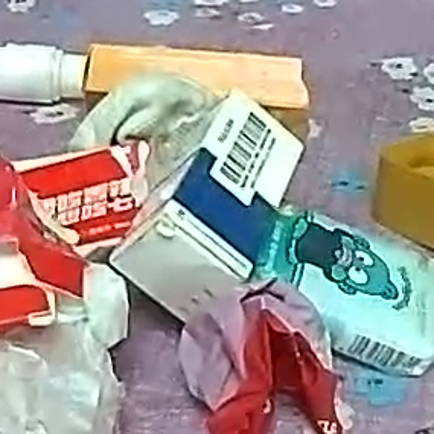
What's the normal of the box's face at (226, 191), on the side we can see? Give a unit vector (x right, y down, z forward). x=0.57, y=-0.47, z=-0.67
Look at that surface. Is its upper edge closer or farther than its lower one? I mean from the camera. Farther
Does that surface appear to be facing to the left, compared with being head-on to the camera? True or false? False
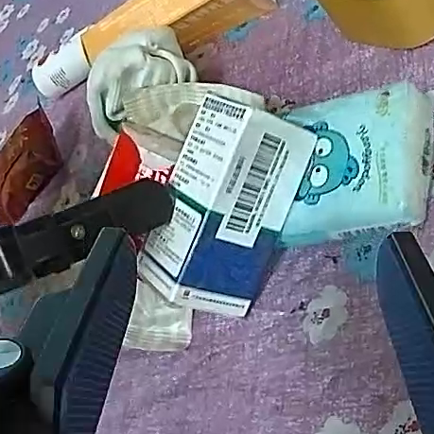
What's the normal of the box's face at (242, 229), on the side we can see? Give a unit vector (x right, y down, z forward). x=0.36, y=0.38, z=-0.85
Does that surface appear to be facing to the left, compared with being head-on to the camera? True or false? False
